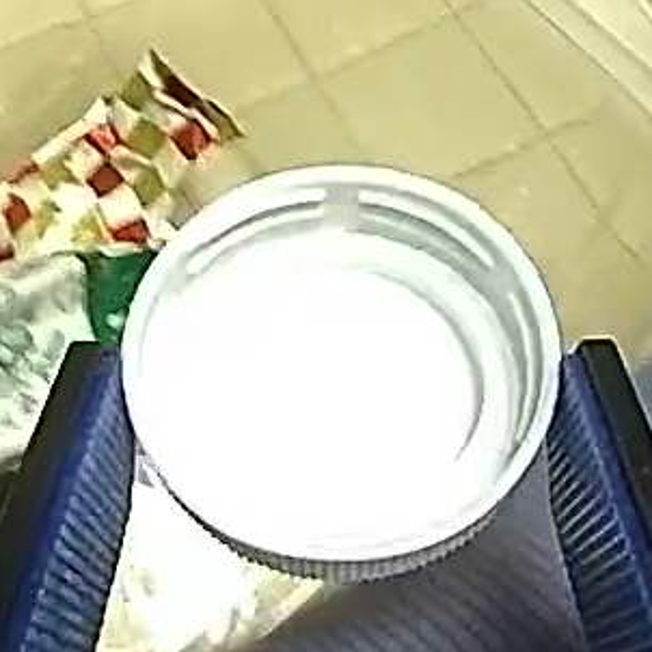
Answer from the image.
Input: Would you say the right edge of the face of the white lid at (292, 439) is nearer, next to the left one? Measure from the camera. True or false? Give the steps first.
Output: Normal (right, down, forward): x=-0.12, y=-0.57, z=-0.81
Result: True
